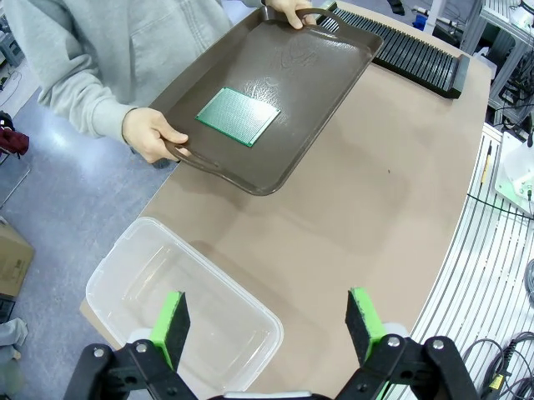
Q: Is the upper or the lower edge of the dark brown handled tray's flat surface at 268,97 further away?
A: Upper
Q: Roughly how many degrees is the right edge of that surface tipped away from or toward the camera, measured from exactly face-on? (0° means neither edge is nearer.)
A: 13 deg toward
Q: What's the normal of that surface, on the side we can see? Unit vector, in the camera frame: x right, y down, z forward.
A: x=-0.16, y=-0.39, z=-0.91
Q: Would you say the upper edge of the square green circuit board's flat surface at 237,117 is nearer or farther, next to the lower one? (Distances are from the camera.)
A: Farther
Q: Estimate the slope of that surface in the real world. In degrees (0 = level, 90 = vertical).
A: 4 deg
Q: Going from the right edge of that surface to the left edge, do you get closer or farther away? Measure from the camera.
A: Farther away
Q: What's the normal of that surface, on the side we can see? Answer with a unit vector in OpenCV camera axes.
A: x=-0.15, y=-0.39, z=-0.91
